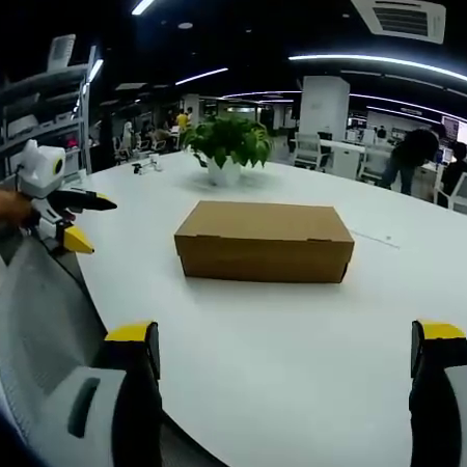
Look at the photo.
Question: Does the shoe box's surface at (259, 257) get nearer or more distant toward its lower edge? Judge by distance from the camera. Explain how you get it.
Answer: Normal (right, down, forward): (-0.16, 0.51, -0.85)
Result: more distant

